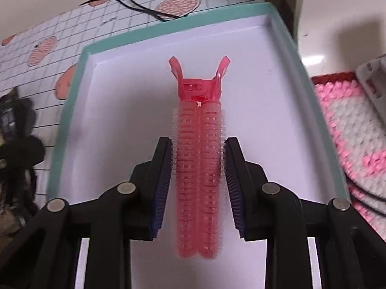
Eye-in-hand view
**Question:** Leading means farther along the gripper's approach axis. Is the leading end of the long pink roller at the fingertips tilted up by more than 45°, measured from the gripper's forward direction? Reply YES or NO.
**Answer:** YES

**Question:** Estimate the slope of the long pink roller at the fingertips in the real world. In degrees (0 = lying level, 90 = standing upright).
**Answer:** 22°

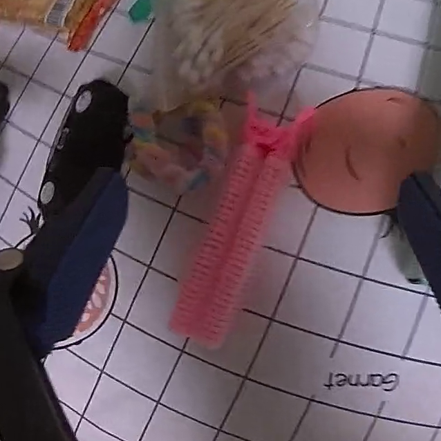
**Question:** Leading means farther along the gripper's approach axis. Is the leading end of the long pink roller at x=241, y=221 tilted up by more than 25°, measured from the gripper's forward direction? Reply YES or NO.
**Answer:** YES

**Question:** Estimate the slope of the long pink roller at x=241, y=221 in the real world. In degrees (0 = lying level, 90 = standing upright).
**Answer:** 0°

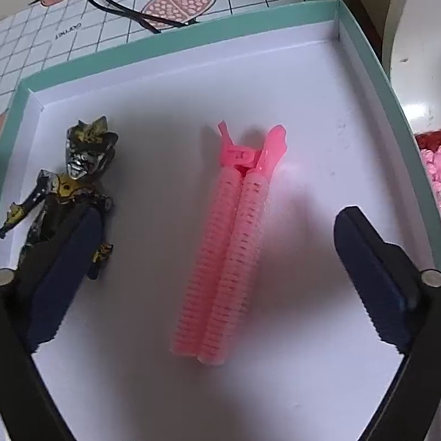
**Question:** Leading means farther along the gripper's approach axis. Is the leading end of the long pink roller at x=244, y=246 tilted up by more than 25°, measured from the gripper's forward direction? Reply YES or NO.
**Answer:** YES

